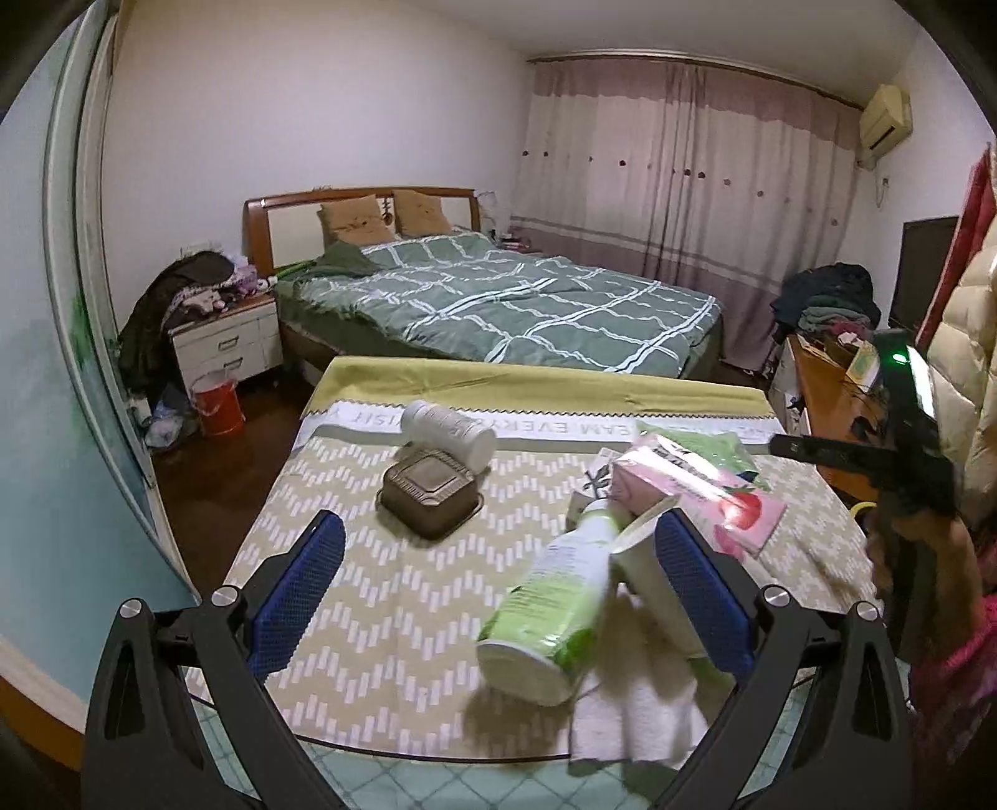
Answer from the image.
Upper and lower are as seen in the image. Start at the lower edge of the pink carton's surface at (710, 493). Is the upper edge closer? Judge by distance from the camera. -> no
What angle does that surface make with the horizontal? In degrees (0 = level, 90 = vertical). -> 13°
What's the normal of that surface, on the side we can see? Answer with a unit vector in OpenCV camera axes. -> x=-0.16, y=-0.84, z=-0.51
